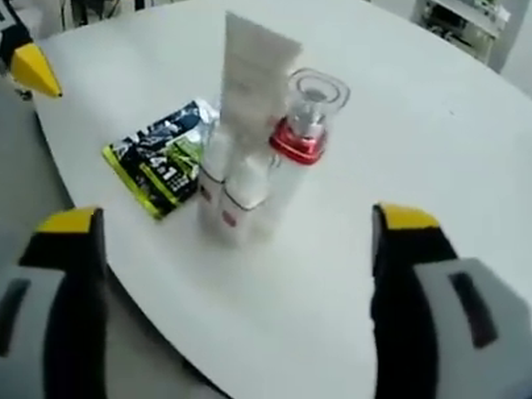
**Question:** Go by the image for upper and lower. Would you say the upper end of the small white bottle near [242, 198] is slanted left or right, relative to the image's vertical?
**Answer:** Right.

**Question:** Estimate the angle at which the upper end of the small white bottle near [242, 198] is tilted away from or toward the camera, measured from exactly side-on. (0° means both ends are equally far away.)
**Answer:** 52 degrees toward.

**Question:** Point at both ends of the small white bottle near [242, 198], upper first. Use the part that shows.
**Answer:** [255, 154] and [228, 242]

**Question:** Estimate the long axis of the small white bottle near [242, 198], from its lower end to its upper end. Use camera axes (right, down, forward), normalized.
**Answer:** [0.24, -0.62, -0.75]

